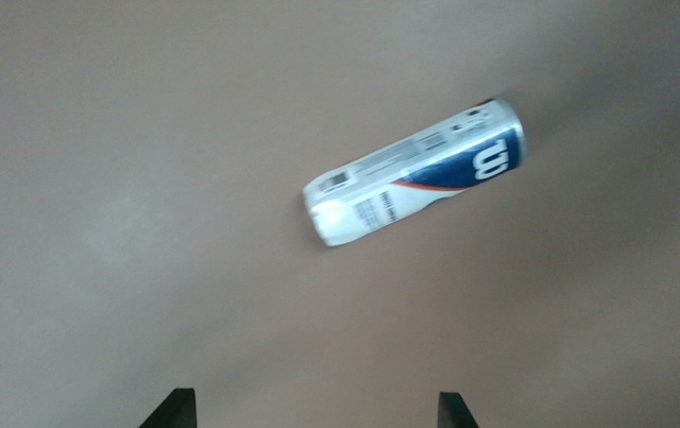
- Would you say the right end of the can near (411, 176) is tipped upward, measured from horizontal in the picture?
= Yes
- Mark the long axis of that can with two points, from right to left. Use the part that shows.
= (520, 124) and (313, 222)
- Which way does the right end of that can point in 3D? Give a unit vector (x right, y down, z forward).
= (0.90, -0.43, -0.05)
